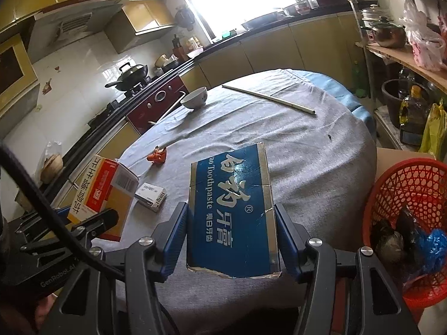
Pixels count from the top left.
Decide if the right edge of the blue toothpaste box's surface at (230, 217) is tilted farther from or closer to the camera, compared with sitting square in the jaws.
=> Closer to the camera
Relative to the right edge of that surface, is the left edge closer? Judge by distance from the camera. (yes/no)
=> No
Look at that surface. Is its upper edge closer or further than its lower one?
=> Further
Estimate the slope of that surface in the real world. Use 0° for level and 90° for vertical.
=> 19 degrees
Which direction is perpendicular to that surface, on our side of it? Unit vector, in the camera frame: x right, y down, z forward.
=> (-0.29, -0.52, -0.80)
